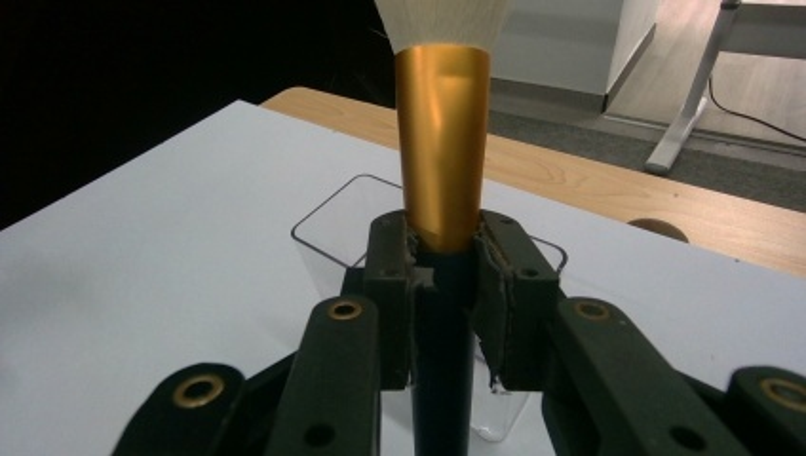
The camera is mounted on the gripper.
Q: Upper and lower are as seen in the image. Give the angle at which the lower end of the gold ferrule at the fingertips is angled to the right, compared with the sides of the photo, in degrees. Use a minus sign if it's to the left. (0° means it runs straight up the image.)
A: -1
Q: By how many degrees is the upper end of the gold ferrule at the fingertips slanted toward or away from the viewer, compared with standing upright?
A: Away by 25°
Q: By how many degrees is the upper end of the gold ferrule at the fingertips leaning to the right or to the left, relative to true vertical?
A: Right by 5°
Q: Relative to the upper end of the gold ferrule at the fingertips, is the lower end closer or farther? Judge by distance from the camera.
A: Farther
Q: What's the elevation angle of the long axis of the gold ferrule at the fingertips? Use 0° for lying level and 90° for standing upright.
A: 65°
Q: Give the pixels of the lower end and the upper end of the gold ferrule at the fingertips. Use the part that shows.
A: (444, 251) and (446, 44)
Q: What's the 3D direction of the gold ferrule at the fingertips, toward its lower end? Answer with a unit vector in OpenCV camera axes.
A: (0.02, 0.94, 0.34)
